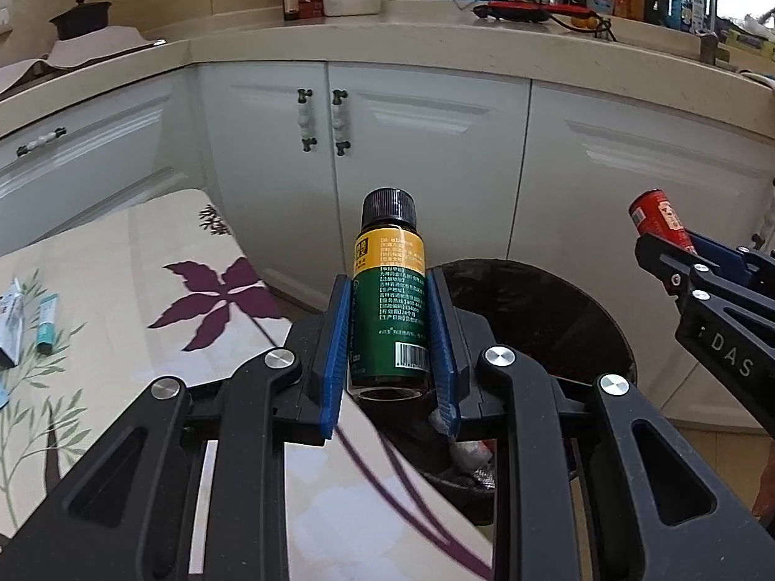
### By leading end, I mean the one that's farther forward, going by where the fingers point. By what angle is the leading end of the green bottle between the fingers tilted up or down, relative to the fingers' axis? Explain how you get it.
Ends: upper x=390, y=187; lower x=386, y=398
Axis, lower to upper (right, down, forward): x=0.02, y=-0.88, z=0.48
Fingers: x=-0.01, y=-0.50, z=0.86
Result: up by 31°

